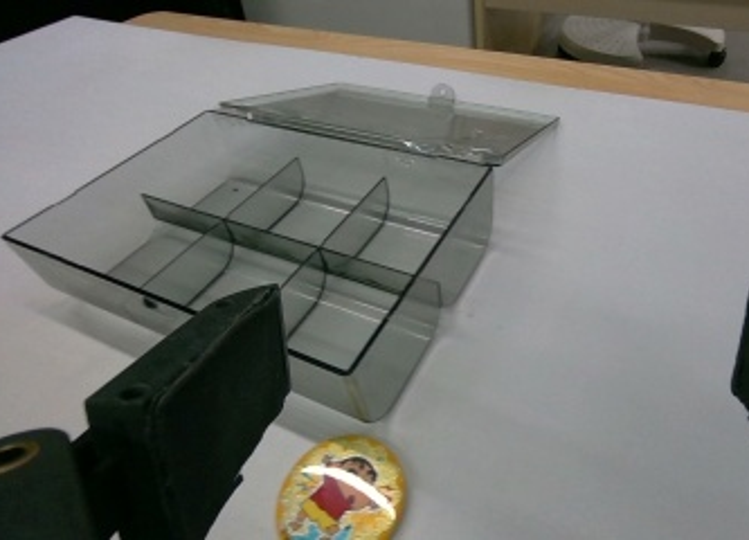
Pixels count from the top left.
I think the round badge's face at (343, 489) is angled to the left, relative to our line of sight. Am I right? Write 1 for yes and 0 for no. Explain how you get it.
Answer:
Normal (right, down, forward): x=-0.22, y=-0.67, z=-0.71
Result: 1
